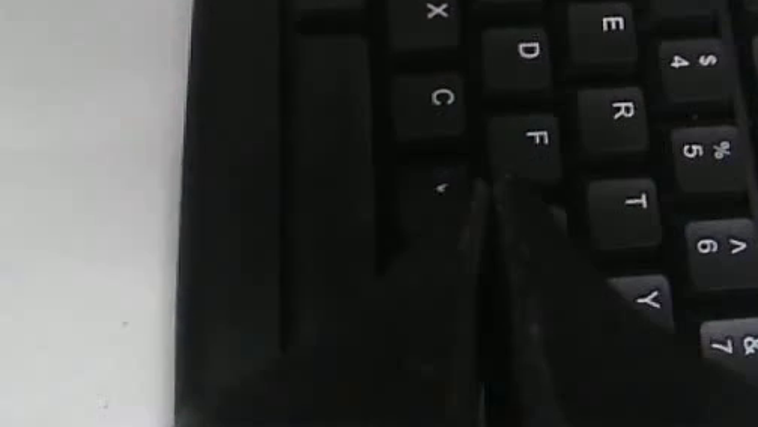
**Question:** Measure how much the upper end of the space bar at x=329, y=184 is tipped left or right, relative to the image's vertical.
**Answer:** 0°.

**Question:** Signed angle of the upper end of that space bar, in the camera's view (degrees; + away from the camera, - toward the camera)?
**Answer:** 5

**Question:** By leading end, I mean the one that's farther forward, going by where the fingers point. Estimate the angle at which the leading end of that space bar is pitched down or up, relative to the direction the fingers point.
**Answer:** Up by 56°.

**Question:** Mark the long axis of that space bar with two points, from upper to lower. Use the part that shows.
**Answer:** x=329, y=36 and x=329, y=344

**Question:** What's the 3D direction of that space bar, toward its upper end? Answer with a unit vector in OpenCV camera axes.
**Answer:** x=-0.03, y=-1.00, z=0.05

